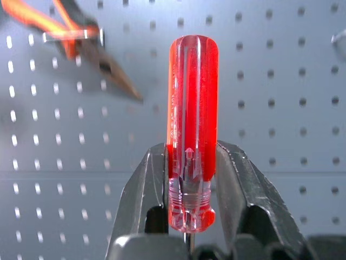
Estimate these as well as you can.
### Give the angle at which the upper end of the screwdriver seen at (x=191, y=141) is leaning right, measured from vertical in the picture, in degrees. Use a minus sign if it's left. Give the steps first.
Ends: upper (x=194, y=35); lower (x=187, y=251)
Result: 2

